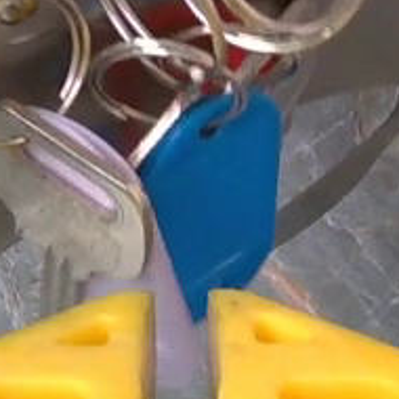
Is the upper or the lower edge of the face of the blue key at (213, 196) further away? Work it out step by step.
Normal (right, down, forward): [0.55, 0.57, -0.61]
Result: the lower edge
